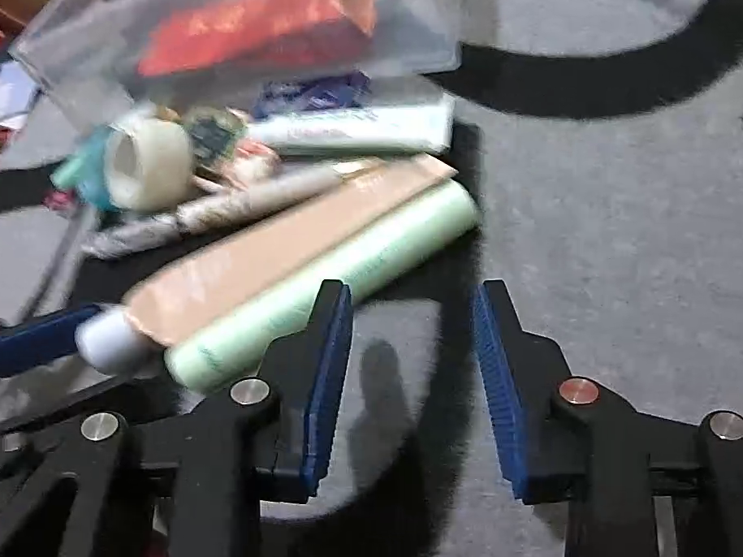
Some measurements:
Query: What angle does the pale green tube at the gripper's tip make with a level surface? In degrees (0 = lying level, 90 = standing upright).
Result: 0°
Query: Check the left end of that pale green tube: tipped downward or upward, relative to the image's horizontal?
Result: downward
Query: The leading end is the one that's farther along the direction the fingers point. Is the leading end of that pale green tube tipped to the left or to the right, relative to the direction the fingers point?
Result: to the right
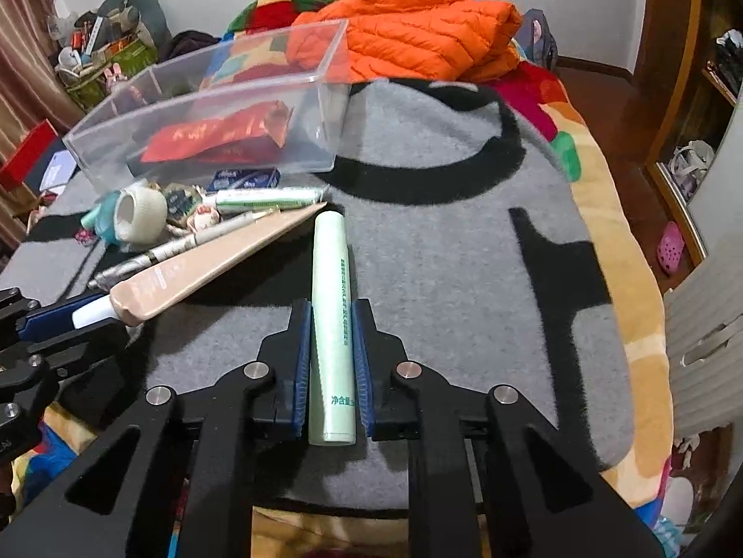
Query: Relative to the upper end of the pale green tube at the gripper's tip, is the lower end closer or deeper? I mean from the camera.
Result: closer
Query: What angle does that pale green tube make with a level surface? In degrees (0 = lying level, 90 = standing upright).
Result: 7°
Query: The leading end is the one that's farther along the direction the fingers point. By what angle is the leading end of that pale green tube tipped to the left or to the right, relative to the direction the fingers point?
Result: to the left by 1°
